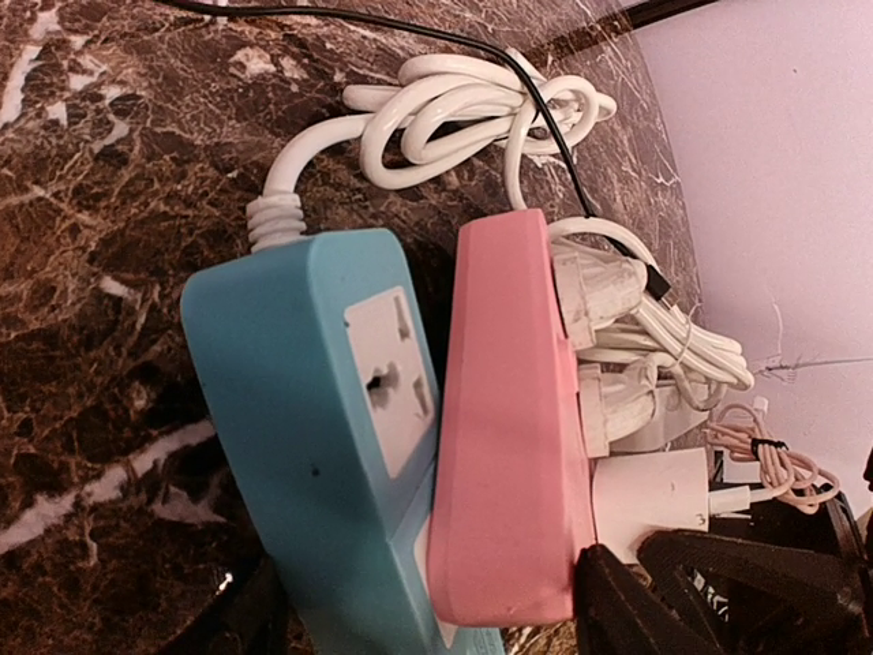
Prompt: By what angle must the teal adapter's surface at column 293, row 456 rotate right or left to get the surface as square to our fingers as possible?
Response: Turn it 7 degrees right

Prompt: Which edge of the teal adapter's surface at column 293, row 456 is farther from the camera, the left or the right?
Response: Left

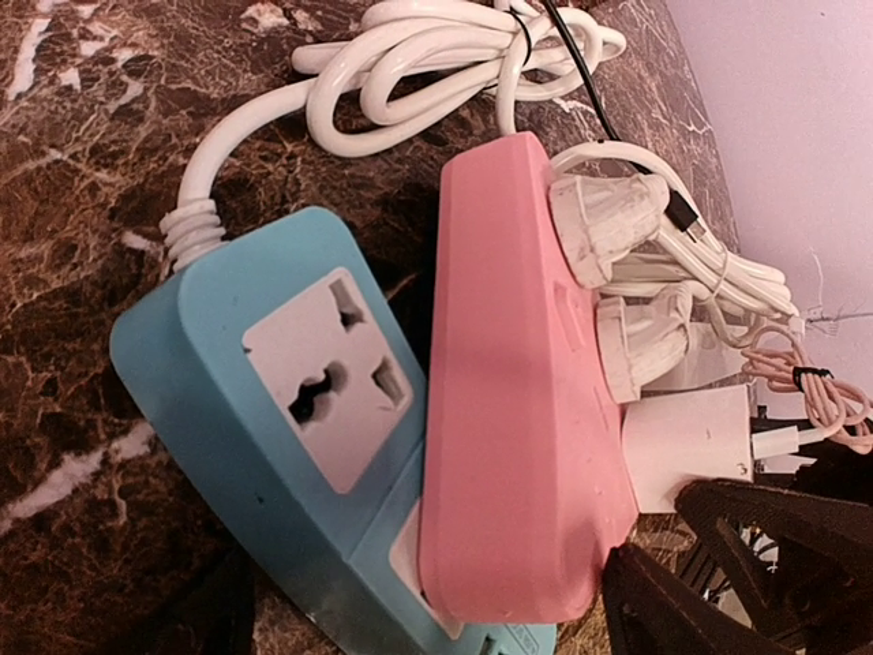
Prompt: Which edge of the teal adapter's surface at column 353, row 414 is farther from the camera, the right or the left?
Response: Right

